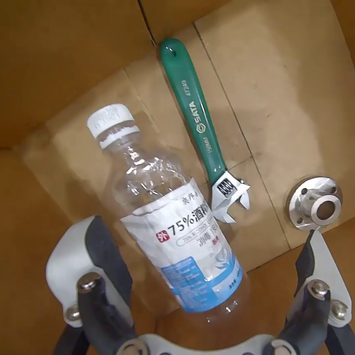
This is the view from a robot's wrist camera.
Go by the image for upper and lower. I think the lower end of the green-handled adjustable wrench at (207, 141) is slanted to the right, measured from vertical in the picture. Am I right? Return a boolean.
True
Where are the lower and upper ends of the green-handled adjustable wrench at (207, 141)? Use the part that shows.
(237, 221) and (167, 39)
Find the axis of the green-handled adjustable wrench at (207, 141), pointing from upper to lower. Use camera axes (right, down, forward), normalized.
x=0.41, y=0.90, z=0.11
